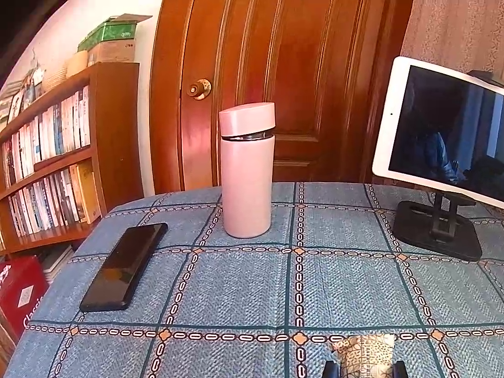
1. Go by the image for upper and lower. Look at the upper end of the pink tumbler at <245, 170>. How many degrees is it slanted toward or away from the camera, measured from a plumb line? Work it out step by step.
Ends: upper <247, 103>; lower <249, 237>
Axis, lower to upper (right, down, forward): x=-0.05, y=-0.93, z=-0.37
Up: x=-0.05, y=-0.93, z=-0.36
Result: 1° toward
